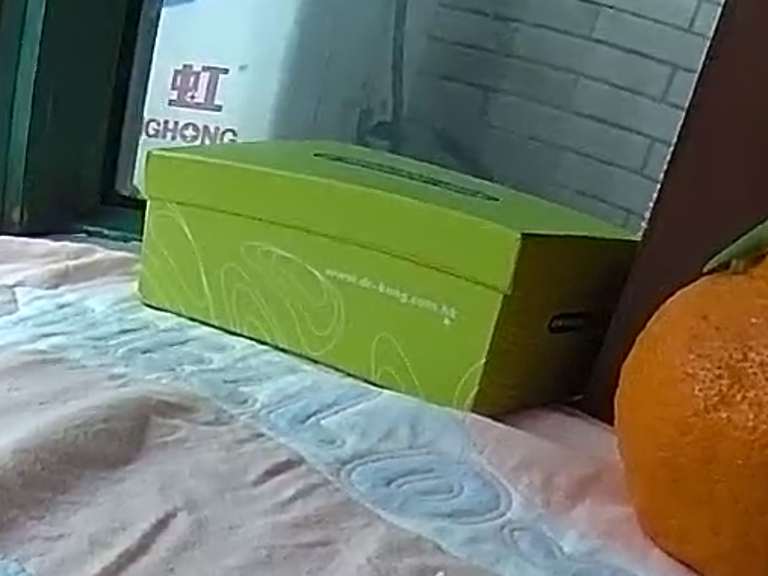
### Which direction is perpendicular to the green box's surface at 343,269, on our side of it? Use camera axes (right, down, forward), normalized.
[-0.59, 0.07, -0.81]

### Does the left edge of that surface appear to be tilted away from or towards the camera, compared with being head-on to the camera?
away from the camera

